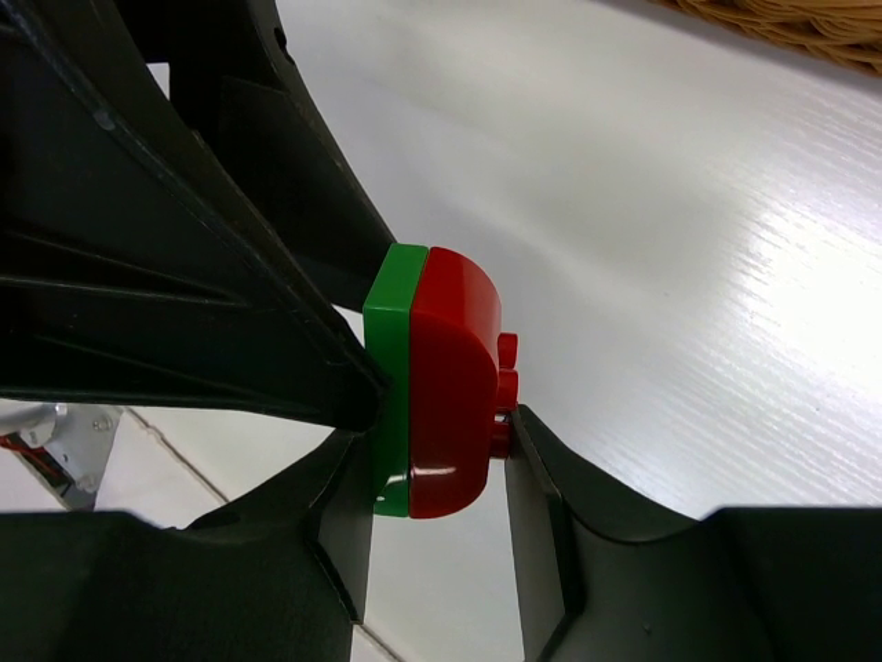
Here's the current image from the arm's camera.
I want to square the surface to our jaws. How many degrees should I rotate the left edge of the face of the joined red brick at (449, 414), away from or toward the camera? turn it toward the camera by 2°
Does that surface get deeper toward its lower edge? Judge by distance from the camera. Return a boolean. true
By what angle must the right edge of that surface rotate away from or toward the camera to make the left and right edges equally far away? turn it away from the camera by 2°
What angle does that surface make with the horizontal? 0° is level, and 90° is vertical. 32°
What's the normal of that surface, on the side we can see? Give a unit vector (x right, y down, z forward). x=-0.04, y=0.53, z=-0.85
